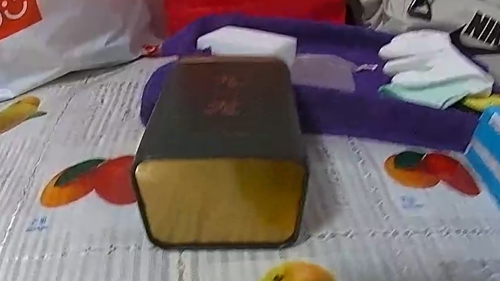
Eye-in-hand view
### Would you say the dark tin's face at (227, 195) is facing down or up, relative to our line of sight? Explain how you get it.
Normal (right, down, forward): x=0.01, y=0.57, z=-0.82
Result: down

